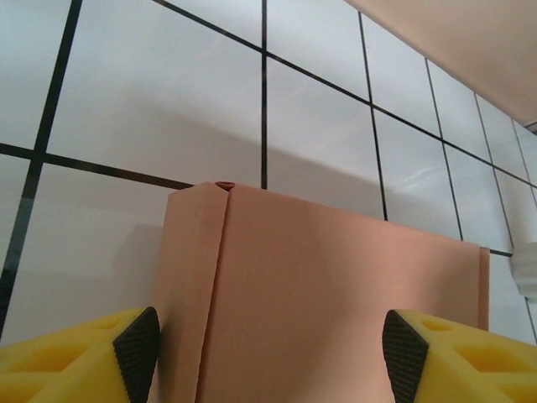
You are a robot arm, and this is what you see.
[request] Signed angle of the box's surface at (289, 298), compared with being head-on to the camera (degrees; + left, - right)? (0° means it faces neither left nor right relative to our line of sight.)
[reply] -37
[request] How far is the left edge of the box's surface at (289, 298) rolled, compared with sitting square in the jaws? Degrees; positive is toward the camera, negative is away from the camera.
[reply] 34
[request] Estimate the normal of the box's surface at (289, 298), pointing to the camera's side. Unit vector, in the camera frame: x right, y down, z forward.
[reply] x=0.55, y=-0.10, z=-0.83
